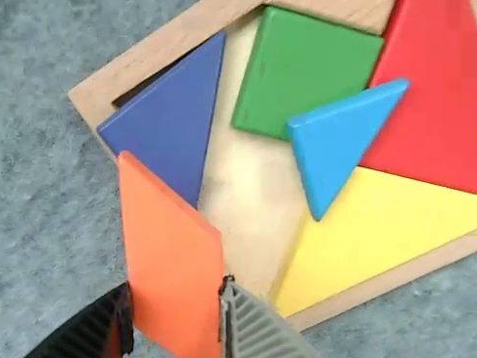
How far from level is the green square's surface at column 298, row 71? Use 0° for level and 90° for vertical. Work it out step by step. Normal (right, down, forward): [0.13, 0.31, -0.94]
Up: [0.15, 0.32, -0.93]
Result: 1 degree.
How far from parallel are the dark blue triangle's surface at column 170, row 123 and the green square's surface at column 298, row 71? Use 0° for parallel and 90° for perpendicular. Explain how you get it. Normal (right, down, forward): [0.30, 0.26, -0.92]
Other normal: [0.13, 0.31, -0.94]
Result: 10 degrees.
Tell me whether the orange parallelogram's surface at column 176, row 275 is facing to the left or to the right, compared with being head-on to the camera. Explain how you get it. Normal (right, down, forward): [-0.12, 0.28, -0.95]
Result: To the left.
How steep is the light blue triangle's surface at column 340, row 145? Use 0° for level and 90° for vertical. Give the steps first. Normal (right, down, forward): [0.15, 0.34, -0.93]
Up: [0.15, 0.32, -0.93]
Result: 1 degree.
